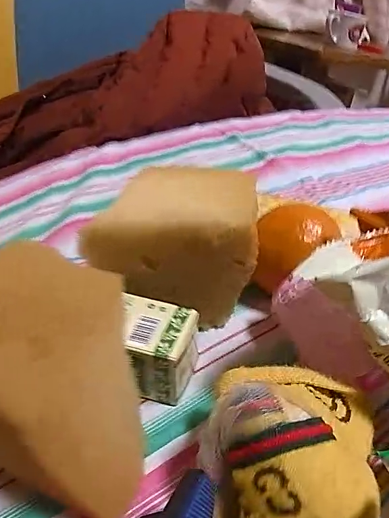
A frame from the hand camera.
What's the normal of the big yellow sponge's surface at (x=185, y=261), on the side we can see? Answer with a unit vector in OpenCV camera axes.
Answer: [0.03, 0.47, -0.88]
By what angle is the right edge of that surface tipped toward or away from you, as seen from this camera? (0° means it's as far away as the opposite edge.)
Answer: 1 deg away
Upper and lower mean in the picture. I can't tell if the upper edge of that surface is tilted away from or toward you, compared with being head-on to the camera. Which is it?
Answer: Toward
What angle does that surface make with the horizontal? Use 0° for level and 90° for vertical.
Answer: 79 deg
